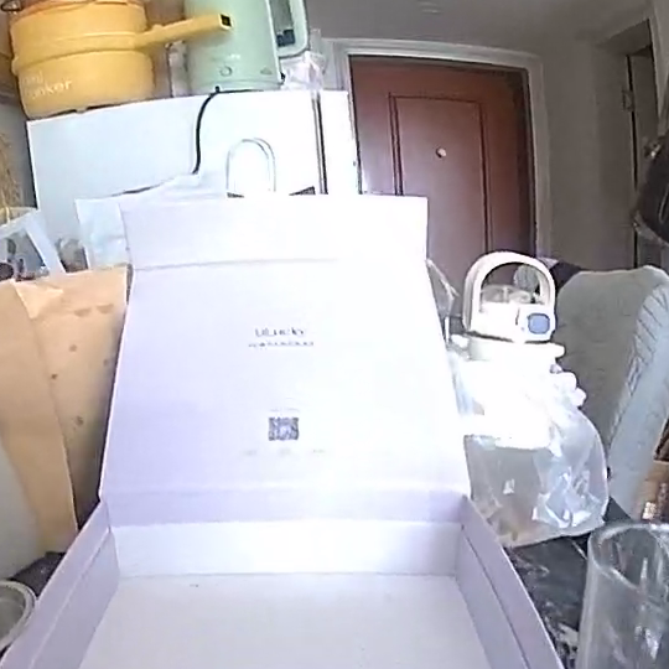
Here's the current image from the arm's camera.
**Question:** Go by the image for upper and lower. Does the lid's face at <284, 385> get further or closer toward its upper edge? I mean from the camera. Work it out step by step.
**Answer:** Normal (right, down, forward): (0.01, -0.72, -0.69)
Result: Further

